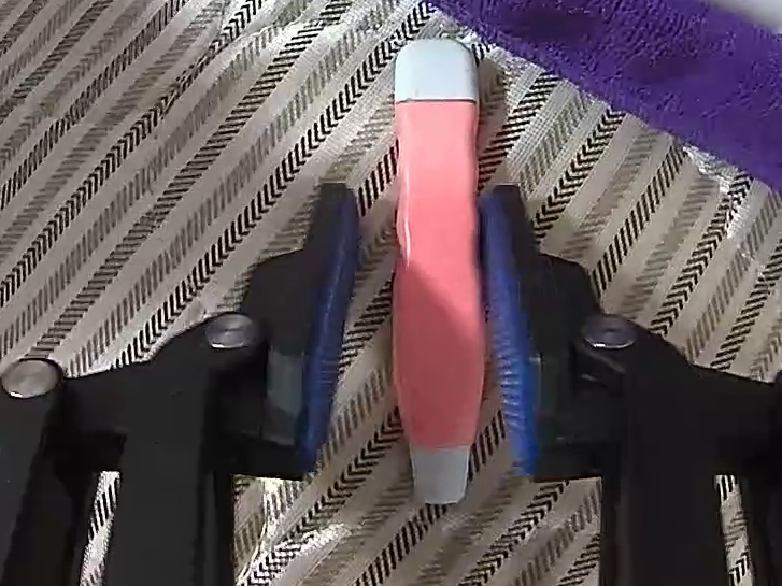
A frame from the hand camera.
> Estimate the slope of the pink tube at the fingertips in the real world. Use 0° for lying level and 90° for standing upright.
5 degrees
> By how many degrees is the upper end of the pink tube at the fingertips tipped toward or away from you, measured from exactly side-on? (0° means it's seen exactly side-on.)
Away from me by 1 degree
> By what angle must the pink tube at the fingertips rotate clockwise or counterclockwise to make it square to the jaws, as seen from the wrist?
Turn it counterclockwise by 1 degree
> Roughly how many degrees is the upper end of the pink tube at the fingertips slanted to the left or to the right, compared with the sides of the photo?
To the right by 1 degree
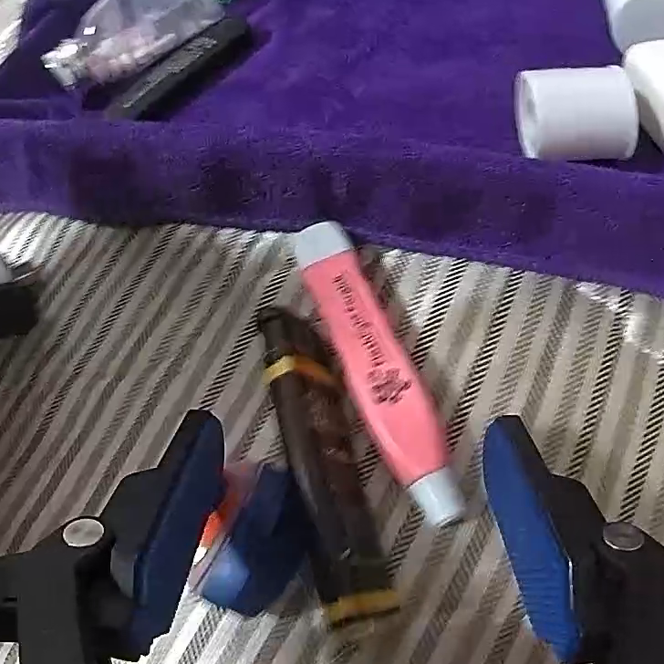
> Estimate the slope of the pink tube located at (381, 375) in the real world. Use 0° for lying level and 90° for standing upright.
2 degrees
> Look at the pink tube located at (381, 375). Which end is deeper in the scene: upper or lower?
The upper end
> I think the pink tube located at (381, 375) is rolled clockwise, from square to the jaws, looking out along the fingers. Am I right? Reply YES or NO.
NO
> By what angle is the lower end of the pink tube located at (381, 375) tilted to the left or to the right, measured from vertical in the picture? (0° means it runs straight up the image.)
To the right by 25 degrees
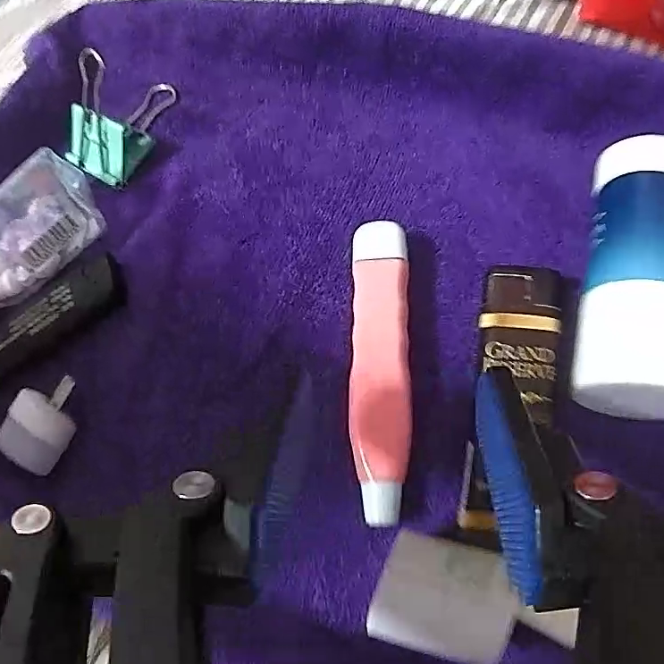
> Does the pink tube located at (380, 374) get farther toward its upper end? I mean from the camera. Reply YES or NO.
YES
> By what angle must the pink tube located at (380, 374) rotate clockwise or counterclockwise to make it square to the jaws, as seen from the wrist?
Turn it clockwise by 2 degrees
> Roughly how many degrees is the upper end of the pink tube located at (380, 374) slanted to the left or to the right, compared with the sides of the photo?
To the left by 1 degree
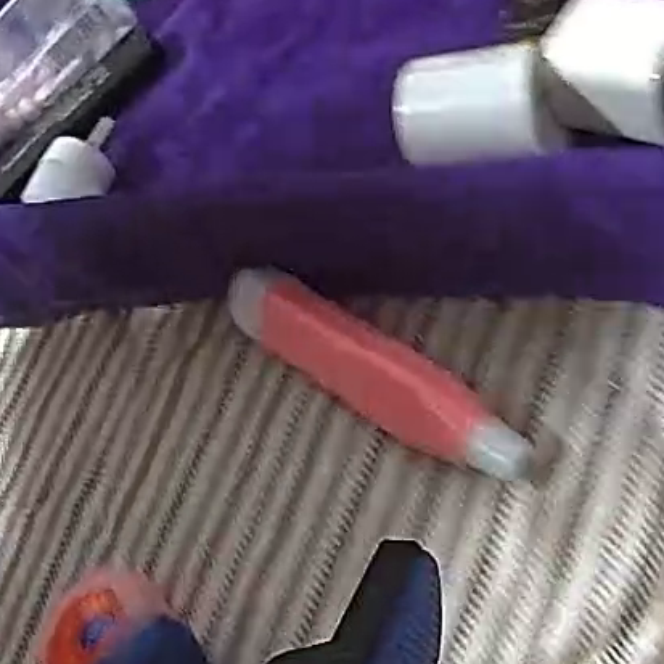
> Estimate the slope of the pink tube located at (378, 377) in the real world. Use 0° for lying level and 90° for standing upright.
4 degrees
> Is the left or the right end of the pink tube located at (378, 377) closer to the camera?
The right end
